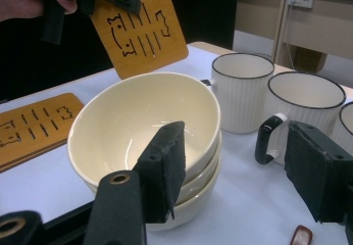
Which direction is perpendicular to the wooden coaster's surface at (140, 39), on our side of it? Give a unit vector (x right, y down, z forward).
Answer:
(0.36, 0.25, -0.90)
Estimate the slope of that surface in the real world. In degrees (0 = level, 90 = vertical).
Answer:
72 deg
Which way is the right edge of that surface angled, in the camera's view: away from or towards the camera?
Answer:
away from the camera
